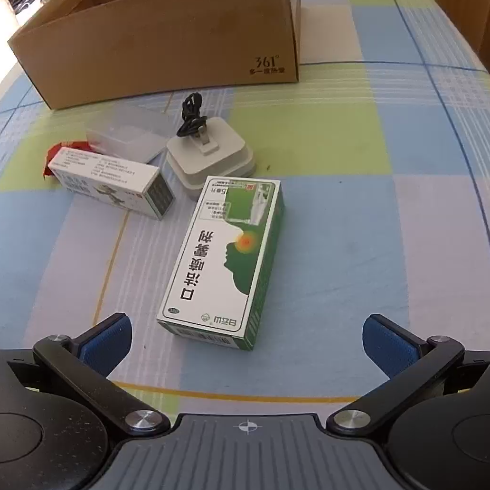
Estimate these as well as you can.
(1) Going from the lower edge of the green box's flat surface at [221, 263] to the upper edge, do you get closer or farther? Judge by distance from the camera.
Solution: Farther.
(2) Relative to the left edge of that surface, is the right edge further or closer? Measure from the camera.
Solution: Closer.
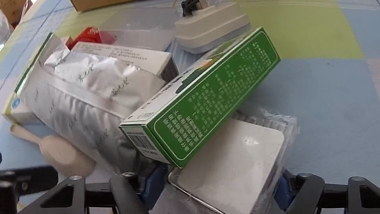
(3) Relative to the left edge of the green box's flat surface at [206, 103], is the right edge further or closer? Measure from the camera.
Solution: Further.
